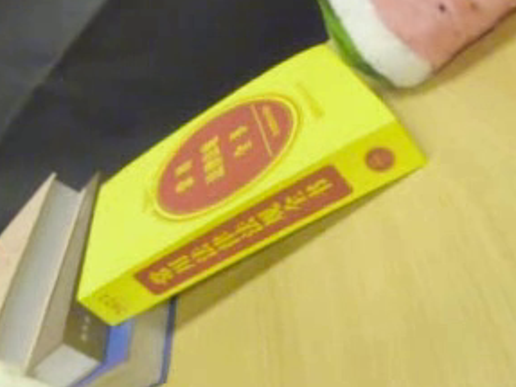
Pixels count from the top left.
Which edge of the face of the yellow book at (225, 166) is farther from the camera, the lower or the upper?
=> upper
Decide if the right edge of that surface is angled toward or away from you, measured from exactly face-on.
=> toward
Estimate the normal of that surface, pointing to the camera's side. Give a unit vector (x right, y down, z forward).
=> (-0.58, -0.64, -0.50)
